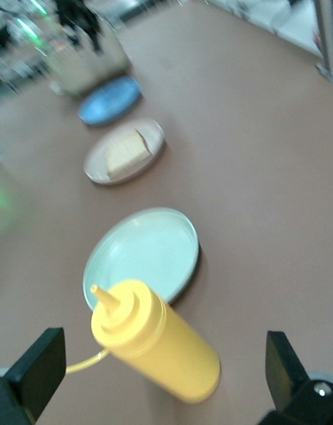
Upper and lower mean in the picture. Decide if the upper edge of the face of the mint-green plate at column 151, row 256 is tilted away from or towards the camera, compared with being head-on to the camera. away
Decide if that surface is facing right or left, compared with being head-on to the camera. left
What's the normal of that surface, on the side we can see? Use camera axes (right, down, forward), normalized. (-0.46, -0.63, -0.63)
